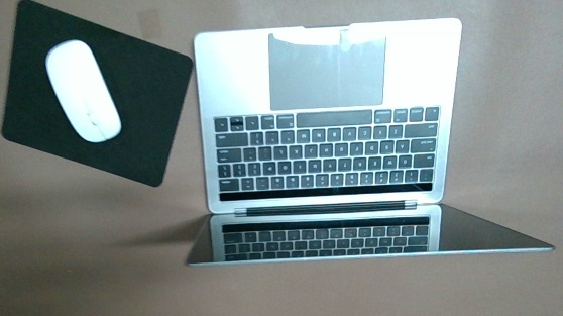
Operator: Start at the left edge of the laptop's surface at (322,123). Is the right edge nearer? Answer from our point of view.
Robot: No.
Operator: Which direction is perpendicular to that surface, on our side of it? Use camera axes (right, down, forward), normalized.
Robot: [0.10, 0.11, -0.99]
